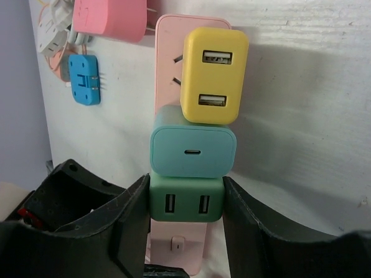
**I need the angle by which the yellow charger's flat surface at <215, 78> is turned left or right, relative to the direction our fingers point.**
0 degrees

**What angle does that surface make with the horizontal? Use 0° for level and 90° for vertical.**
48 degrees

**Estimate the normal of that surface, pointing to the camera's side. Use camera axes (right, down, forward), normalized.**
[-0.02, 0.30, -0.96]

